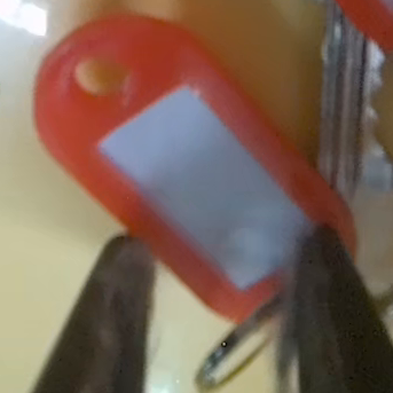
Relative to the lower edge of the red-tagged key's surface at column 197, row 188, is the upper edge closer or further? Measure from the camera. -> Closer
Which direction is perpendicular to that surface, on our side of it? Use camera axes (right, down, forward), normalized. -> [-0.03, 0.62, -0.78]
